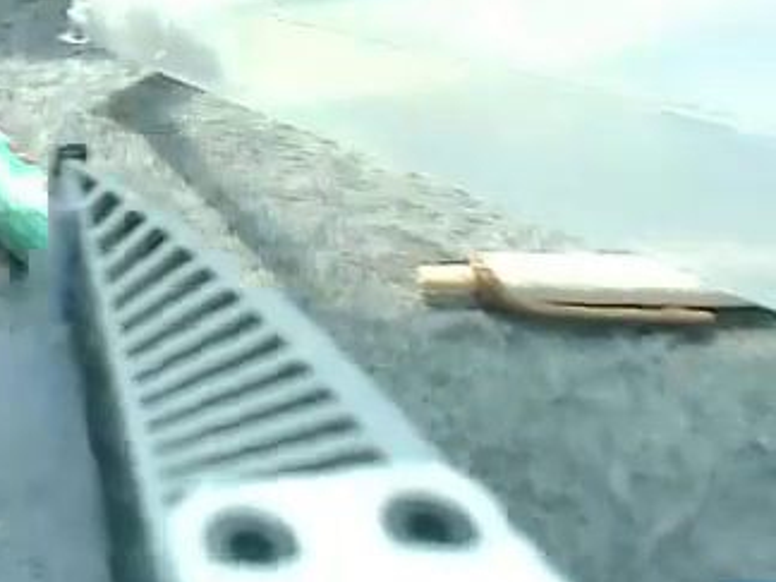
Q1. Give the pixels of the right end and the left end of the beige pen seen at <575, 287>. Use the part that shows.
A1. <750, 302> and <417, 272>

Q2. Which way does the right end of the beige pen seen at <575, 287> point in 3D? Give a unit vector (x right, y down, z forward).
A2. x=0.98, y=0.06, z=0.20

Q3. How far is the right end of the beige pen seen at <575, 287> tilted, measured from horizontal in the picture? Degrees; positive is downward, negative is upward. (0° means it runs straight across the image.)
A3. 5

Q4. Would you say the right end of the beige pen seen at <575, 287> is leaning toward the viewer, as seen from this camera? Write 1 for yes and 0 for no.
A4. 0

